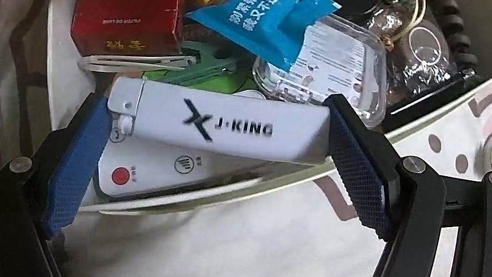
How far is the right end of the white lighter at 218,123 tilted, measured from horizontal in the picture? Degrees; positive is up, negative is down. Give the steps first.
Ends: right 330,137; left 107,100
Result: -10
